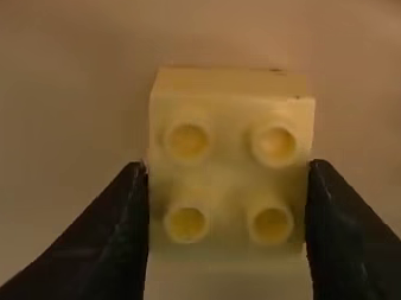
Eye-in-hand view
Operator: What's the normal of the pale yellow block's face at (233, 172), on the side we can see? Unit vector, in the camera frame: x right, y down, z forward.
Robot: [-0.03, 0.37, -0.93]
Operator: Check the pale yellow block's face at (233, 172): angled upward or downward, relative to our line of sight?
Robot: Down
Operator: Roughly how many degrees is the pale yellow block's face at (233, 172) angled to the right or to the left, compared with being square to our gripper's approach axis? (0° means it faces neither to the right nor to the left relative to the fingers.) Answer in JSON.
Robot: {"direction": "right", "degrees": 1}
